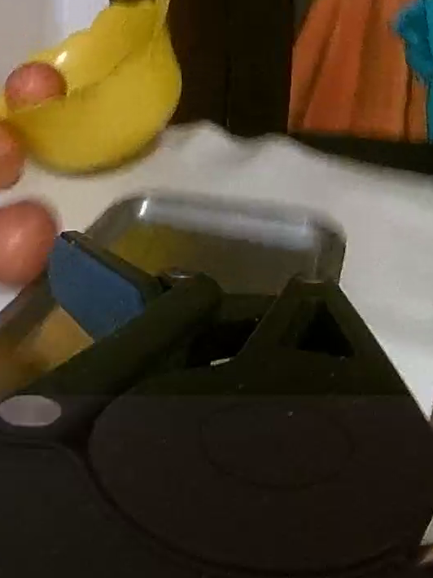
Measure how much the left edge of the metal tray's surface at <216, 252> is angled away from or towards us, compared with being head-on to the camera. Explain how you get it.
Normal (right, down, forward): (0.09, -0.79, -0.60)
Result: 8° towards us
